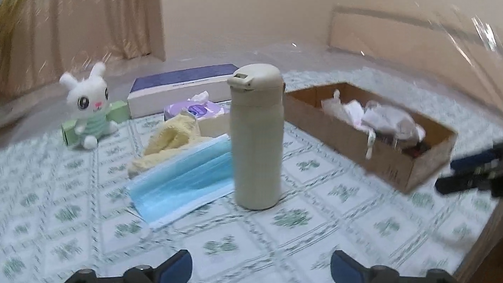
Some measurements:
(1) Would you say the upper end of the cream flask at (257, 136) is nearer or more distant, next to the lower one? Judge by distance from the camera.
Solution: nearer
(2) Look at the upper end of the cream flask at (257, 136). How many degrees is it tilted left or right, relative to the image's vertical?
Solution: 1 deg left
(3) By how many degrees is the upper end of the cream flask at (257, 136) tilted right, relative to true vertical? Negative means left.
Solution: 0
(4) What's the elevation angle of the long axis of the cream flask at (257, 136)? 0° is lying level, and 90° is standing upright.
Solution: 86 deg
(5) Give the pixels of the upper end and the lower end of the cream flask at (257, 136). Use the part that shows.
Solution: (256, 63) and (258, 210)
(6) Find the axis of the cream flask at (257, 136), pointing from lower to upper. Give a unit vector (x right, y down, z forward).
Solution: x=-0.02, y=-0.91, z=-0.41
